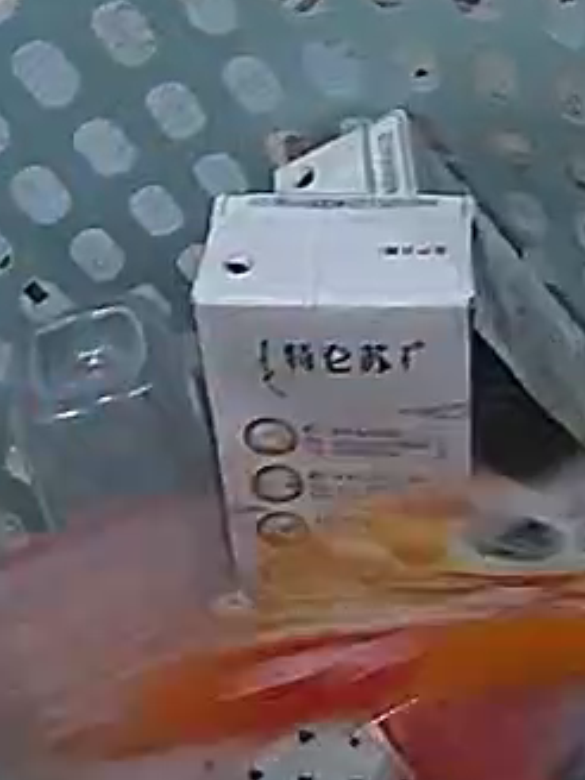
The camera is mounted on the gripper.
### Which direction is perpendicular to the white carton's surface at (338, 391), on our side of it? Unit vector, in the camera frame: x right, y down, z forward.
x=-0.12, y=0.69, z=-0.71

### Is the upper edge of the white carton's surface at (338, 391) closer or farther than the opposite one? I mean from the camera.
Closer

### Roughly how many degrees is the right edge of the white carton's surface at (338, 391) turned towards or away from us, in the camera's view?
Towards us by 8 degrees

